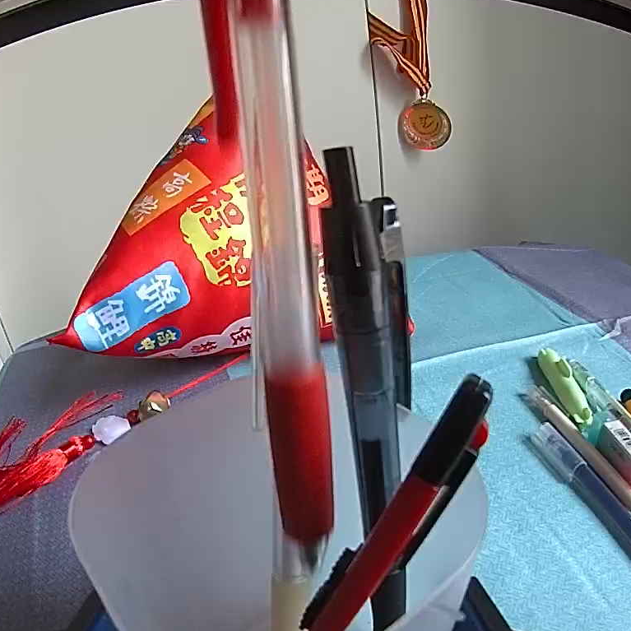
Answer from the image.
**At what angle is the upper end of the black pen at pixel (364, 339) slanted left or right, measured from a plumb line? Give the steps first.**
Ends: upper (335, 147); lower (386, 532)
Axis, lower to upper (right, down, forward): x=-0.16, y=-0.96, z=-0.24
Up: x=-0.07, y=-0.90, z=-0.43
Result: 6° left.

